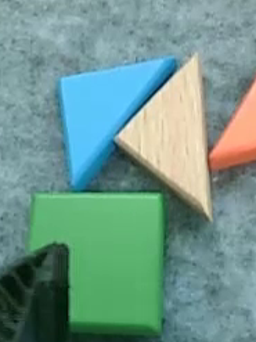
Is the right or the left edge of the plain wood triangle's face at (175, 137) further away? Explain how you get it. Normal (right, down, forward): [-0.20, -0.37, -0.91]
Result: Left.
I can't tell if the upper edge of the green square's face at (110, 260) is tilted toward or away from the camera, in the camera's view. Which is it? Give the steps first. Normal (right, down, forward): [-0.15, -0.37, -0.92]
Result: Away.
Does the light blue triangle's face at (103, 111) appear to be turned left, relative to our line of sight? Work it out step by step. Normal (right, down, forward): [-0.14, -0.35, -0.93]
Result: Yes.
